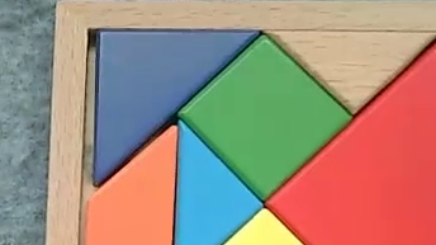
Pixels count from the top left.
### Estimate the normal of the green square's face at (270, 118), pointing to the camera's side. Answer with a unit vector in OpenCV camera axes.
x=0.19, y=-0.25, z=-0.95

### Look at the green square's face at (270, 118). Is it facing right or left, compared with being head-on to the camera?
Right

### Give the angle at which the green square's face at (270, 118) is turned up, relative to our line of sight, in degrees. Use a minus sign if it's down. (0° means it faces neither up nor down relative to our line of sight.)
15

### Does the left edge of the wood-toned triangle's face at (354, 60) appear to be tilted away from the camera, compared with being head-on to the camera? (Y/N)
N

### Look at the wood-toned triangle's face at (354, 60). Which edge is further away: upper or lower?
The upper edge

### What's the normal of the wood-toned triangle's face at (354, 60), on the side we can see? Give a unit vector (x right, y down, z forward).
x=0.20, y=-0.26, z=-0.94

